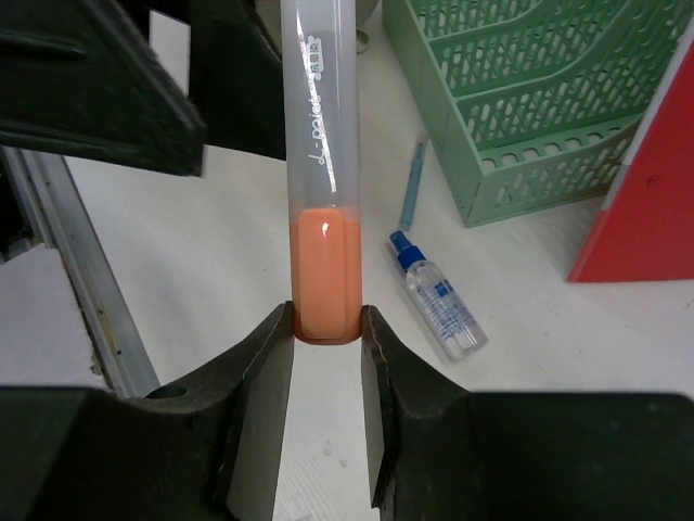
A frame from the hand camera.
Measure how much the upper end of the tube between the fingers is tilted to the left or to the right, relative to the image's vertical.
left by 2 deg
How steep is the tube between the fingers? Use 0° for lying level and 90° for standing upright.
27 deg
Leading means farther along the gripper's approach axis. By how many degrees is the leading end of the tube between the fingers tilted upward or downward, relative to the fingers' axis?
up by 42 deg
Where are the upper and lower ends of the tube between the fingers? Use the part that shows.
(x=318, y=0) and (x=332, y=345)
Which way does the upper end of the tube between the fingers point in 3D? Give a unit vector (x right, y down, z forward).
x=-0.04, y=-1.00, z=-0.03
